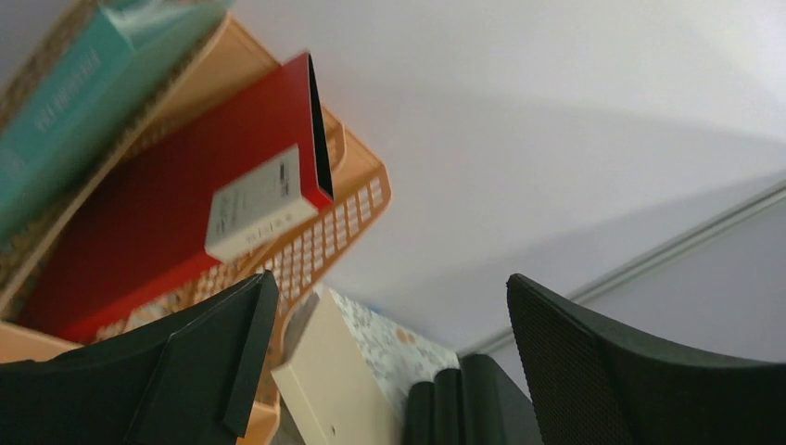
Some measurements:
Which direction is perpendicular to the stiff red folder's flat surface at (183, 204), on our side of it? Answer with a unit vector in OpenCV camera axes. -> [-0.42, -0.55, -0.72]
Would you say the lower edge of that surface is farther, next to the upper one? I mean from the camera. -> no
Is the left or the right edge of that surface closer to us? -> the right edge
